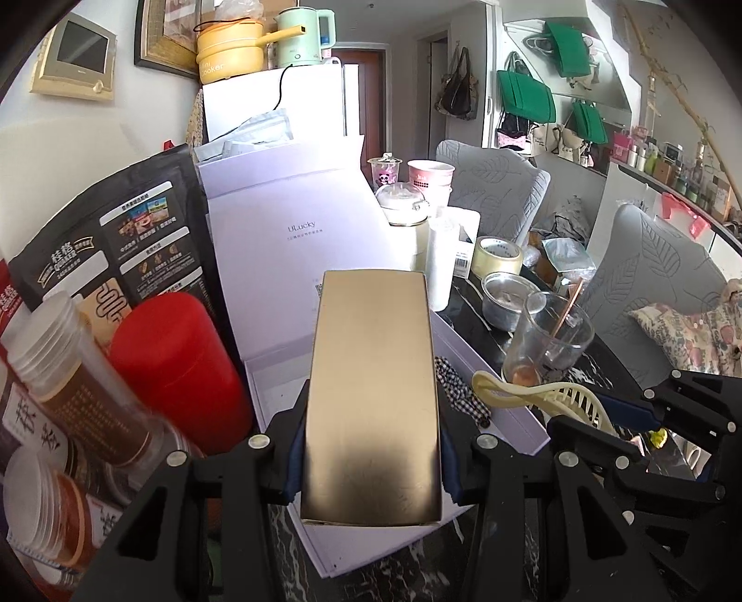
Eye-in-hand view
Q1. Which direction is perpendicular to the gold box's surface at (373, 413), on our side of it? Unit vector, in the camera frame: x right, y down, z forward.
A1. [0.02, -0.56, -0.83]

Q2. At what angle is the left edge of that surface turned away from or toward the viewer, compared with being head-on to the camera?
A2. 2 degrees toward

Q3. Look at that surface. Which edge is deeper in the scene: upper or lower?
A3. upper

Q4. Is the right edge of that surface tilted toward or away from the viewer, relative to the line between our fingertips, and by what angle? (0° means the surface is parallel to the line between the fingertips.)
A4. 0 degrees

